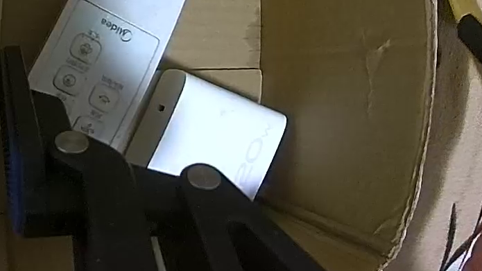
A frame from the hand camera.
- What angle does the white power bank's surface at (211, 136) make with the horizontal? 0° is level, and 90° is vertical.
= 4°
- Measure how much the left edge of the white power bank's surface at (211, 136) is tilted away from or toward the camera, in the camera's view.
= 29° toward
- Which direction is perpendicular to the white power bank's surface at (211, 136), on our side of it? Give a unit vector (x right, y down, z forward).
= [0.54, 0.16, -0.83]
